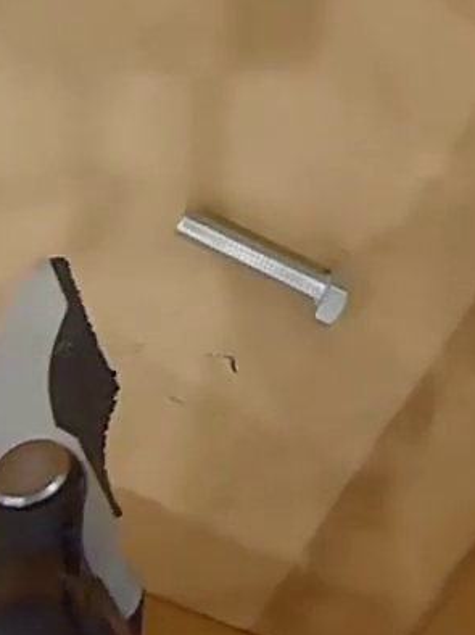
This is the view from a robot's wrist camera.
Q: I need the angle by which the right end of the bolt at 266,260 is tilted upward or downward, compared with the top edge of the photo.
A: 27 degrees down
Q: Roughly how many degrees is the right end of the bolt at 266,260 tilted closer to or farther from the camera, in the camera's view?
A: 4 degrees closer
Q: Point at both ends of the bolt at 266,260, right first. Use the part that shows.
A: 349,303 and 181,216
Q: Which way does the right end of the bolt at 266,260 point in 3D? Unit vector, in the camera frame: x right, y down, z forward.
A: (0.88, 0.46, -0.07)
